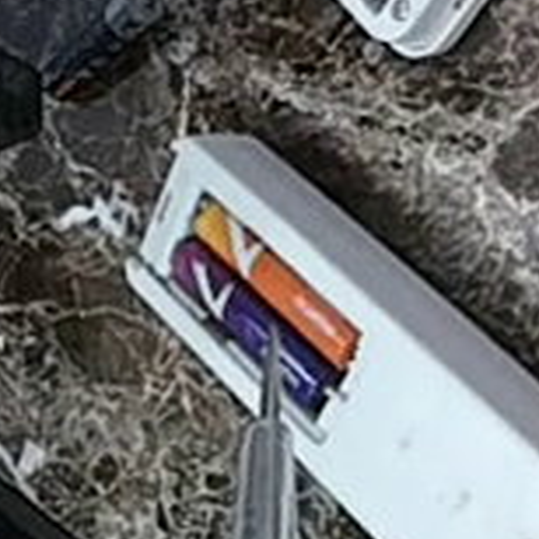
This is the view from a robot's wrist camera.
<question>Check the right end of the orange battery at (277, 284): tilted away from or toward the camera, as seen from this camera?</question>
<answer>Toward.</answer>
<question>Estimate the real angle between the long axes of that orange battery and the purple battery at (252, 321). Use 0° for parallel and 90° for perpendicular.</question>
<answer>3 deg.</answer>
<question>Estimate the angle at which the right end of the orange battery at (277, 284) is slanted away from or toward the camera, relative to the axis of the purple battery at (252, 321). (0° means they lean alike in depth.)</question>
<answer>Away by 1 deg.</answer>
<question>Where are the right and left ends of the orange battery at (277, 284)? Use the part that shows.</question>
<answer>(354, 359) and (199, 210)</answer>
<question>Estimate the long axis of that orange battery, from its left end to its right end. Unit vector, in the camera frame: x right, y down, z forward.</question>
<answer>[0.61, 0.59, -0.53]</answer>
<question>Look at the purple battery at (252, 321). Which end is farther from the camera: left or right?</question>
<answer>Left.</answer>
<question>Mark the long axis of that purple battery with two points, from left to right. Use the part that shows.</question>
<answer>(175, 251) and (329, 390)</answer>
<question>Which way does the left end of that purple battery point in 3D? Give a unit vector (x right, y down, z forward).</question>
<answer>[-0.64, -0.54, 0.54]</answer>
